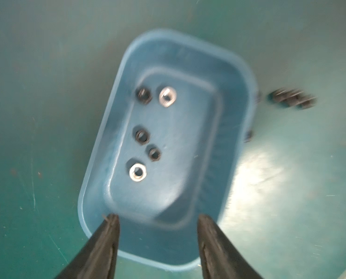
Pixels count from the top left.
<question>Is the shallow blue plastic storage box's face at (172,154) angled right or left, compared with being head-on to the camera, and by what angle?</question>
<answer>8 deg right</answer>
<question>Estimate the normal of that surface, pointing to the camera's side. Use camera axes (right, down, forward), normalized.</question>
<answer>(0.15, 0.00, -0.99)</answer>
